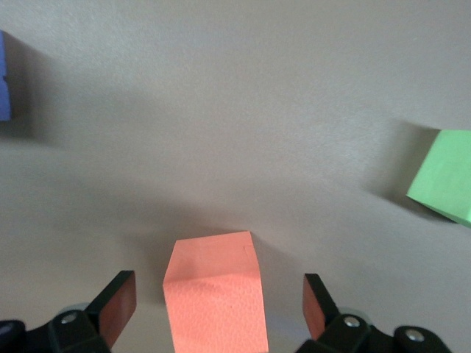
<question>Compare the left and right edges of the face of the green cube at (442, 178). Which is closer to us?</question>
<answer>Right.</answer>
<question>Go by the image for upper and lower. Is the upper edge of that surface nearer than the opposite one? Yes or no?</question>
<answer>No.</answer>
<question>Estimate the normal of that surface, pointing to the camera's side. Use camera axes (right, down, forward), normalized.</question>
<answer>[-0.92, -0.37, -0.14]</answer>
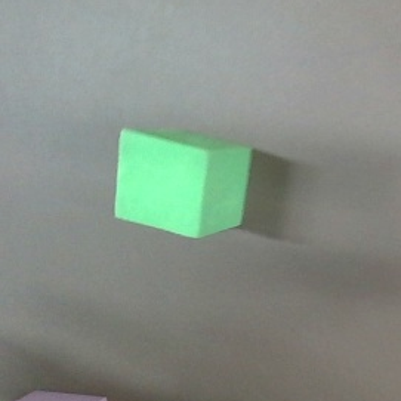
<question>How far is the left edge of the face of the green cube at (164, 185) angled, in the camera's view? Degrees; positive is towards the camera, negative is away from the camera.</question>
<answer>-32</answer>
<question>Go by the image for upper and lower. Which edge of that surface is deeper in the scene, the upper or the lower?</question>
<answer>Lower.</answer>
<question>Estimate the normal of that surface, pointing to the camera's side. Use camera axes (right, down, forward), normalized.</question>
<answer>[-0.49, 0.15, -0.86]</answer>
